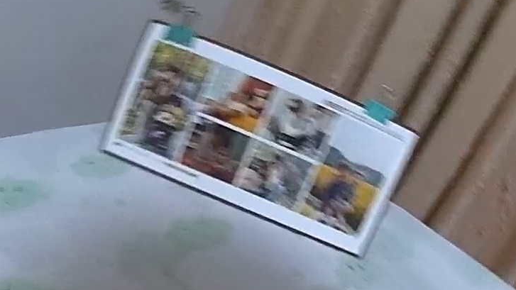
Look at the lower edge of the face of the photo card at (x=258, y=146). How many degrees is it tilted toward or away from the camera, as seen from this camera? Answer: away by 3 deg
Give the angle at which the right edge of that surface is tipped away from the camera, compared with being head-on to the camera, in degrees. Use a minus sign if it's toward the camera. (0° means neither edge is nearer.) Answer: -2
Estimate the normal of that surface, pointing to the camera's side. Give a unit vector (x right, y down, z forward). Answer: [-0.04, 0.06, -1.00]
